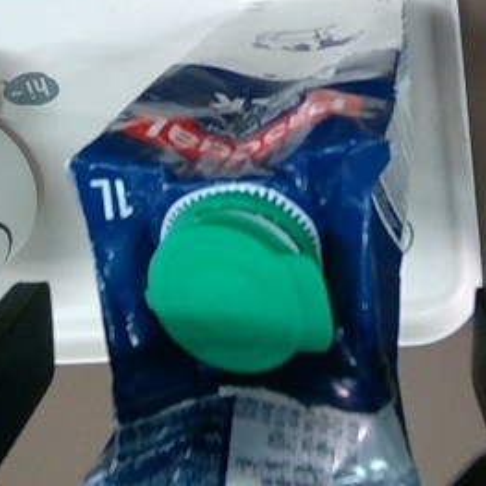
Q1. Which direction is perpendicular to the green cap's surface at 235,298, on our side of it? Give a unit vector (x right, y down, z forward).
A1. (-0.29, 0.48, -0.83)

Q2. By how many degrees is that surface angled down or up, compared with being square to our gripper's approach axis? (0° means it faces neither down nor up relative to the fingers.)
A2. Down by 7°.

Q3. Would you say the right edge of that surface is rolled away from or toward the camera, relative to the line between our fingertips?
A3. Toward.

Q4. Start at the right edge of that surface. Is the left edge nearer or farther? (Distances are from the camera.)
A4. Farther.

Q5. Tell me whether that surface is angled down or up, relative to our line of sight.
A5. Down.

